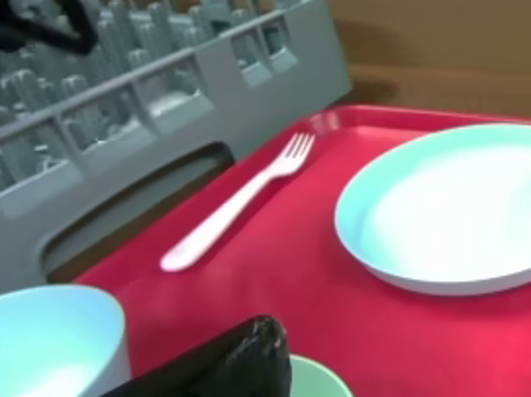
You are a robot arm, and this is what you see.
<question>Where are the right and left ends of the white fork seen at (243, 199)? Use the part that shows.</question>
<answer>(312, 136) and (165, 270)</answer>
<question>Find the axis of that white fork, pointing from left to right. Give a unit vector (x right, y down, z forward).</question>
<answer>x=0.52, y=-0.55, z=0.65</answer>
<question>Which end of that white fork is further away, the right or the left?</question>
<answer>right</answer>
